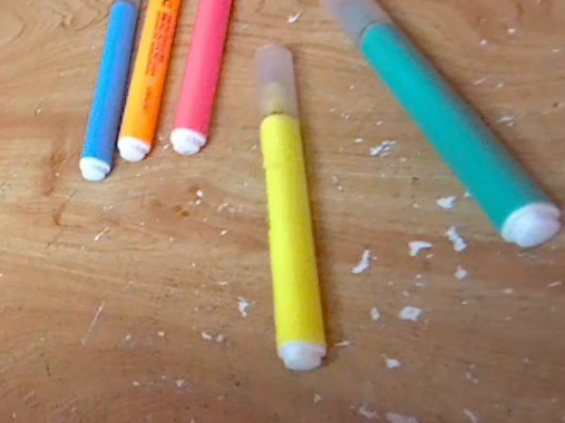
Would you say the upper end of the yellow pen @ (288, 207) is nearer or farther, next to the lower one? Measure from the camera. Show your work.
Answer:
Ends: upper (271, 46); lower (305, 370)
Axis, lower to upper (right, down, forward): x=-0.08, y=-0.86, z=0.51
Result: farther
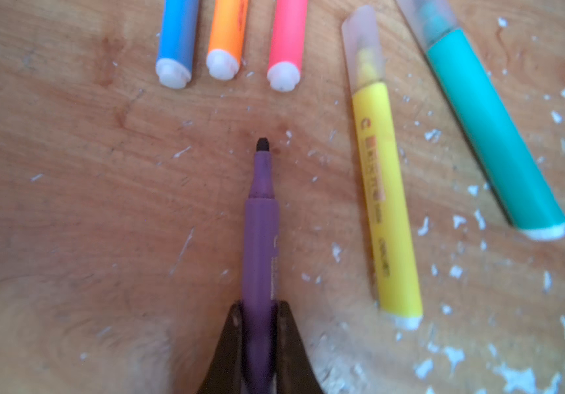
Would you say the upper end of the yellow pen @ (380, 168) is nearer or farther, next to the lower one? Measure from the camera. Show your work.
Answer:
Ends: upper (355, 9); lower (405, 329)
Axis, lower to upper (right, down, forward): x=-0.10, y=-0.99, z=0.09
Result: farther
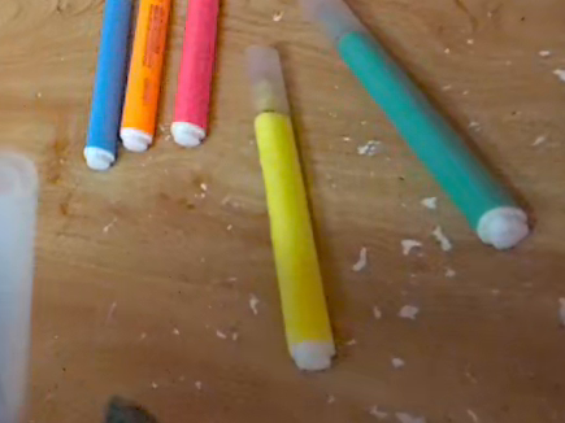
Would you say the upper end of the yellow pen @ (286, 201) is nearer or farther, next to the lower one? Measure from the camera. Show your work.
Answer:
Ends: upper (261, 46); lower (313, 370)
Axis, lower to upper (right, down, forward): x=-0.09, y=-0.87, z=0.49
Result: farther
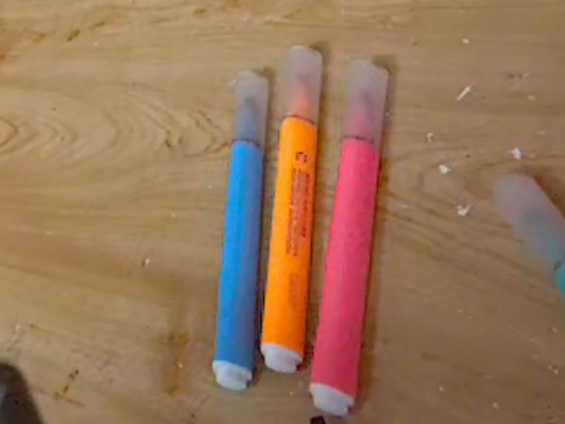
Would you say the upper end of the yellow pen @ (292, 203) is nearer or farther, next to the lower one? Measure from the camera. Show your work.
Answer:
Ends: upper (303, 46); lower (280, 372)
Axis, lower to upper (right, down, forward): x=0.12, y=-0.90, z=0.42
Result: farther
